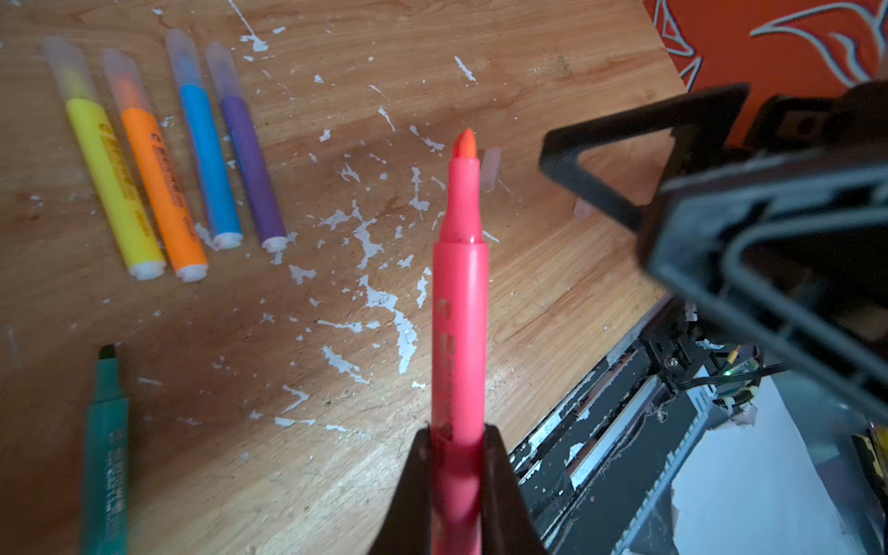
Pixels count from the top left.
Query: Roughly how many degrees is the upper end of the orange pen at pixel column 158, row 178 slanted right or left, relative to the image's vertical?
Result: Left by 20°
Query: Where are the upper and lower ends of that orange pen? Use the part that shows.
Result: column 111, row 49 and column 196, row 280
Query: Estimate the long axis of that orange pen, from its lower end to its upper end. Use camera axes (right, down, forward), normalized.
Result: (-0.41, -0.91, 0.04)
